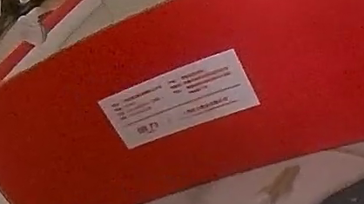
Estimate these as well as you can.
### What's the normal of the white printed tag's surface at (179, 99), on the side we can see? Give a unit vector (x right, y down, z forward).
(-0.25, 0.56, -0.79)

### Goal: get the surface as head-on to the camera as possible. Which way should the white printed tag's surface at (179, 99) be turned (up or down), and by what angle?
Turn it up by 35 degrees

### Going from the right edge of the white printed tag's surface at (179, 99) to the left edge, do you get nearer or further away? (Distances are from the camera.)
Further away

